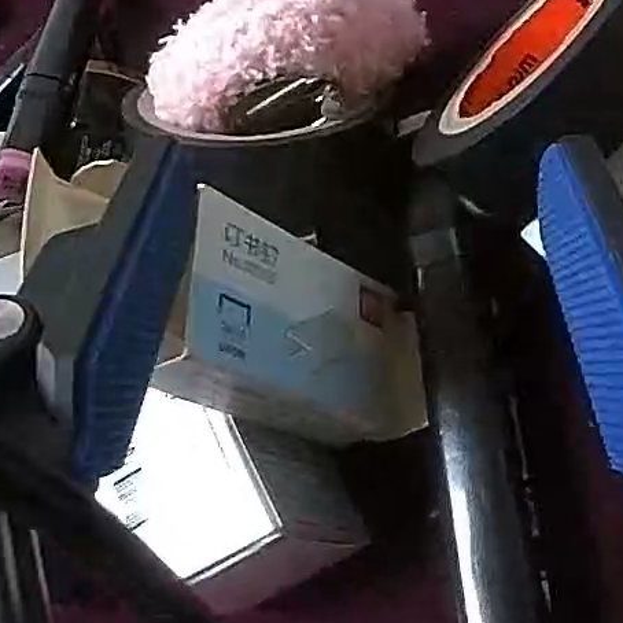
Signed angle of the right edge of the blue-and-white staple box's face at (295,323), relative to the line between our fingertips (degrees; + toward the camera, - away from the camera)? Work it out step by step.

Normal (right, down, forward): [0.73, -0.16, -0.67]
Line between the fingertips: [1.00, 0.01, -0.05]
Result: -49

